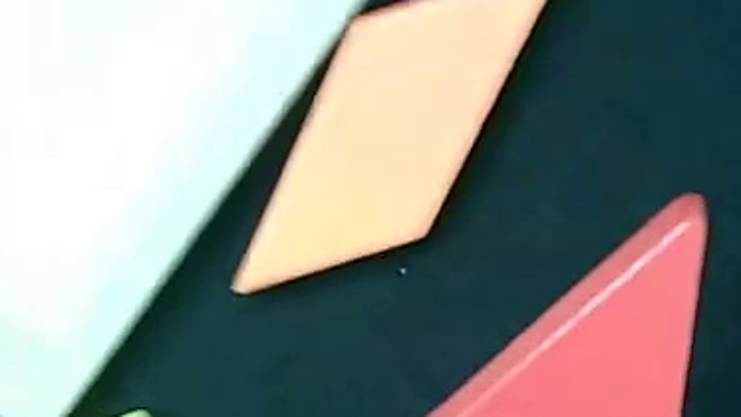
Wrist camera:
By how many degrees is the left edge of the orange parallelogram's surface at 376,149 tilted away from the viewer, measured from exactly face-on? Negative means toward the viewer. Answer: -4
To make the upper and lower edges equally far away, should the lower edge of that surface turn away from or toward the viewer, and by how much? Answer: Turn it toward the viewer by 5°
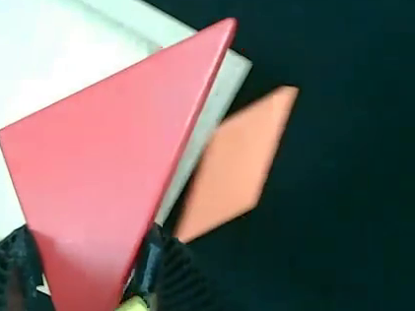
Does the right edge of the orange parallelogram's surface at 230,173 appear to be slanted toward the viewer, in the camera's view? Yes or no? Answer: No
